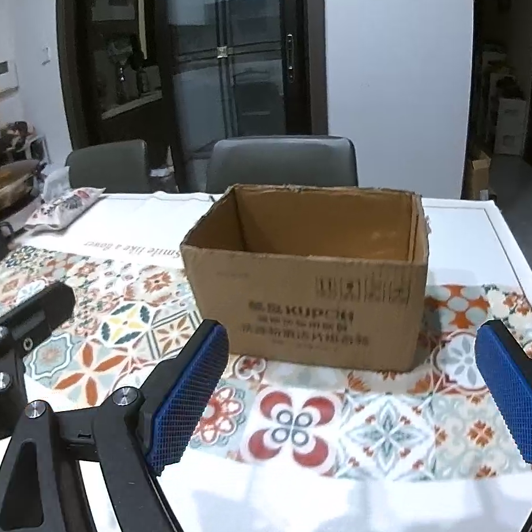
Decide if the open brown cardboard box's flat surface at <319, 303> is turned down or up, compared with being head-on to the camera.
Down
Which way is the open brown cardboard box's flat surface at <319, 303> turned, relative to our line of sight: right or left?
Left
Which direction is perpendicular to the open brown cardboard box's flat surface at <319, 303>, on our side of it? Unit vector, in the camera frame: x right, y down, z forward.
(-0.31, 0.59, -0.74)
